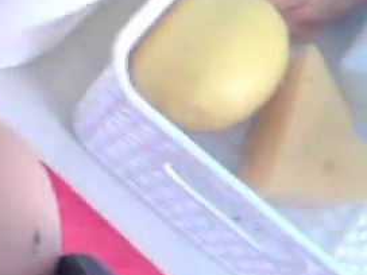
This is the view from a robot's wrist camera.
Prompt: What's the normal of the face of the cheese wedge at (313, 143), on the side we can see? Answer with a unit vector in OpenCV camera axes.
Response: (0.49, -0.21, -0.84)

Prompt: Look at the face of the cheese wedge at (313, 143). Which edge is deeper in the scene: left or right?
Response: The right edge

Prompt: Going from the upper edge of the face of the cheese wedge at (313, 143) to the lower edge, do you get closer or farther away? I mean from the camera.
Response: Closer

